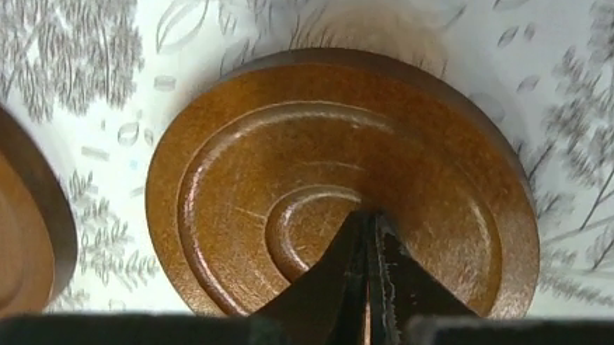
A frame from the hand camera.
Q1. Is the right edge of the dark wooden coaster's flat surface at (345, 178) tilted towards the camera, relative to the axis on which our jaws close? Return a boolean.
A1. True

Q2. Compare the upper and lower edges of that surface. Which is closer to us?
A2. The upper edge

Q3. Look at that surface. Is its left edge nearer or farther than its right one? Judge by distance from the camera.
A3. Farther

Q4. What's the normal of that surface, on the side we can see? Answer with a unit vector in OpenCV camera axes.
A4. x=-0.30, y=0.47, z=-0.83

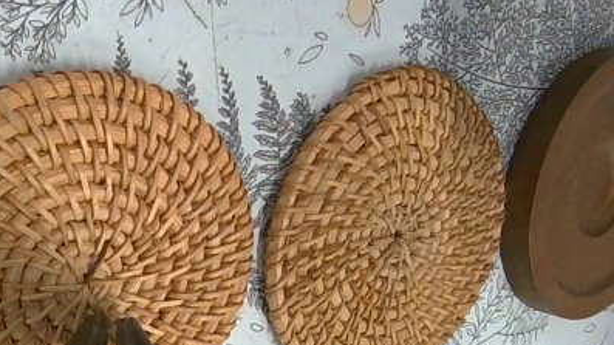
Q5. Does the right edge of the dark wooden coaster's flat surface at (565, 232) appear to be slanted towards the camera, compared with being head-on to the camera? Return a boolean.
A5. False

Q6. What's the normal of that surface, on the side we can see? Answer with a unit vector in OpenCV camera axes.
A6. x=0.73, y=0.05, z=-0.68

